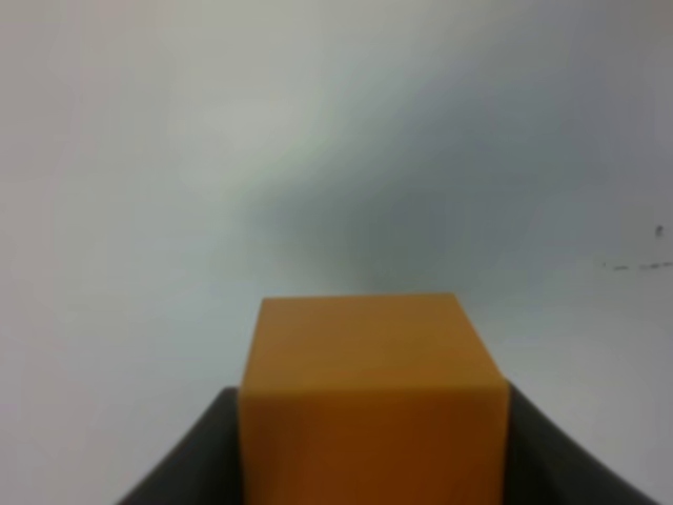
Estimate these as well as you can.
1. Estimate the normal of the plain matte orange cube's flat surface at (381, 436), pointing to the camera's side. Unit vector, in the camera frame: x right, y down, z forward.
x=0.06, y=0.13, z=-0.99
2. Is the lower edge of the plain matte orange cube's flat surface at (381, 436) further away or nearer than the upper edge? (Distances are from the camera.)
further away
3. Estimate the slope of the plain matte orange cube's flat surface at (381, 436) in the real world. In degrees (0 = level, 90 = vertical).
12 deg
